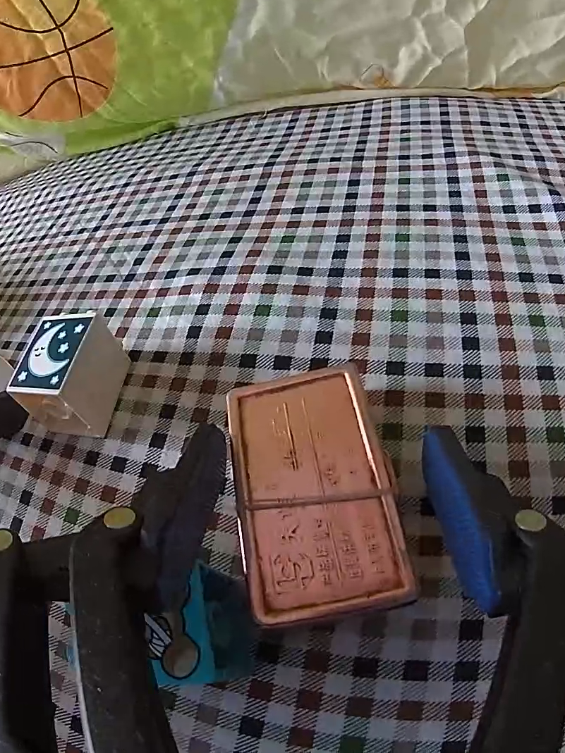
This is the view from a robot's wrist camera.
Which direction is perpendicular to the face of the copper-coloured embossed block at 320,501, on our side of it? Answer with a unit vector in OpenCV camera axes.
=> (-0.19, -0.59, -0.78)
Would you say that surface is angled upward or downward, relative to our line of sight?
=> Up.
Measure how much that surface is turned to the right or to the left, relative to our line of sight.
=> Left by 7 degrees.
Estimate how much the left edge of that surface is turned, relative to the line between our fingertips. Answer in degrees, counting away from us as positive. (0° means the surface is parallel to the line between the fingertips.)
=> 7
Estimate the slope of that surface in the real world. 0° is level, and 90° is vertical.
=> 4 degrees.
